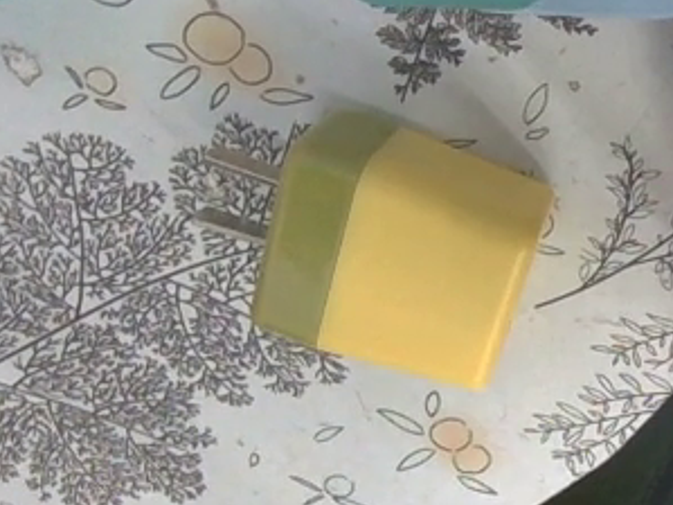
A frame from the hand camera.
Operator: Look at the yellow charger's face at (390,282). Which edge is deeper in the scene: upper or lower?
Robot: The lower edge
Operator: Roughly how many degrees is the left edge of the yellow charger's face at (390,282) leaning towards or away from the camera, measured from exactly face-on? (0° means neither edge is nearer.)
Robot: 18 degrees away from the camera
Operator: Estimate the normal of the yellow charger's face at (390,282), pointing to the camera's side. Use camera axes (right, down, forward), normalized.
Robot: x=-0.32, y=0.44, z=-0.84
